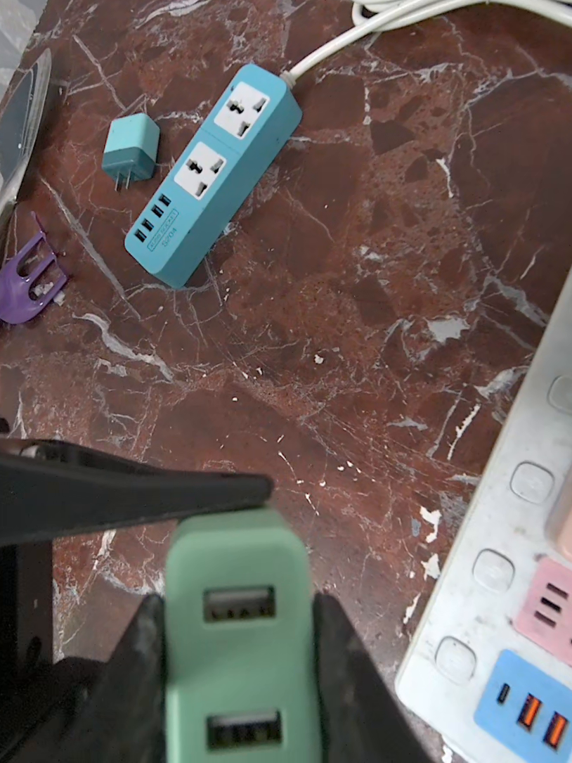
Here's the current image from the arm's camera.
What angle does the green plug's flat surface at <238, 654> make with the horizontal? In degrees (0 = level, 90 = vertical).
30 degrees

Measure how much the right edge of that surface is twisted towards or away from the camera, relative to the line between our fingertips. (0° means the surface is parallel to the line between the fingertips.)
away from the camera by 2 degrees

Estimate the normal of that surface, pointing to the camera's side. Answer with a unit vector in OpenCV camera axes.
x=0.16, y=-0.11, z=-0.98

